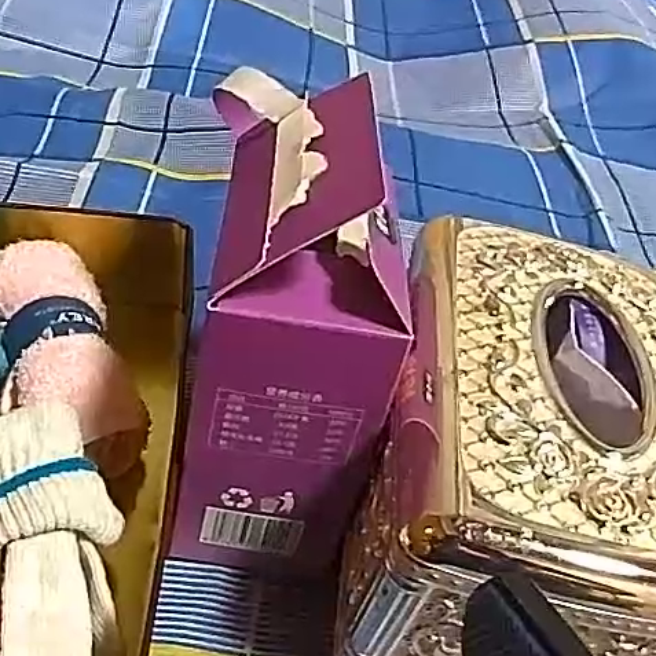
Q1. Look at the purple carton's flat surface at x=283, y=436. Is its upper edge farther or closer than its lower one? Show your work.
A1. Normal (right, down, forward): [0.03, 0.61, -0.79]
Result: closer

